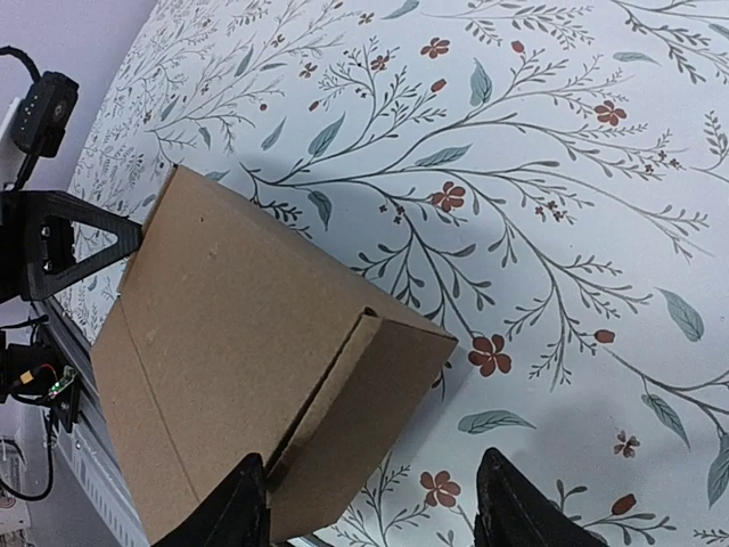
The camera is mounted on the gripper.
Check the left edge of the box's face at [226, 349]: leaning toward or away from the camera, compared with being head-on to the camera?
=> away from the camera
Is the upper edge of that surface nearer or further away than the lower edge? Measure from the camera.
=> further away
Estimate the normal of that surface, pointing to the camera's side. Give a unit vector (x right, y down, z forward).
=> x=-0.56, y=-0.32, z=-0.77
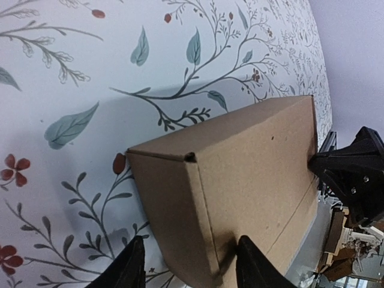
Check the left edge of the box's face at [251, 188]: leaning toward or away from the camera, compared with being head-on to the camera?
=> toward the camera
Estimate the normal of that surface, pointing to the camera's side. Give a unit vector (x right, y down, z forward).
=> x=0.67, y=0.02, z=-0.74
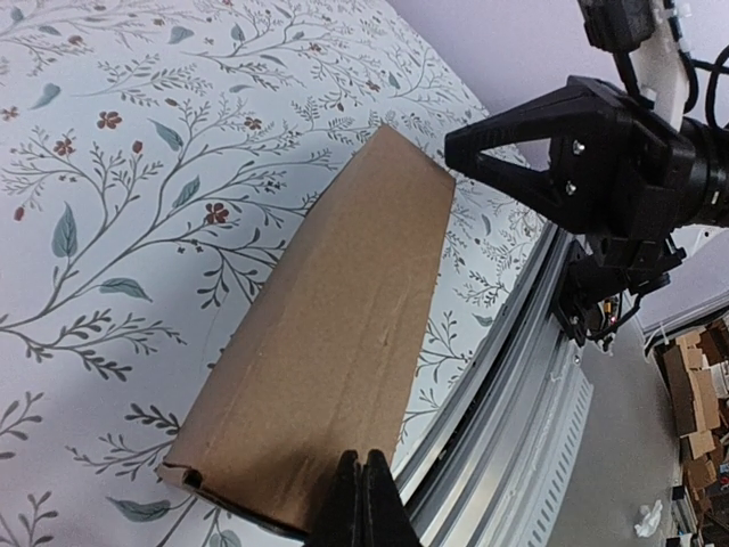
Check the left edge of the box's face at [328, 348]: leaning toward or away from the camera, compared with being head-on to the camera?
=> toward the camera
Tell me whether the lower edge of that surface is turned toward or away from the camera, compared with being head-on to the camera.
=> toward the camera
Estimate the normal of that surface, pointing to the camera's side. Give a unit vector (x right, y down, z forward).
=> x=0.50, y=-0.46, z=-0.74
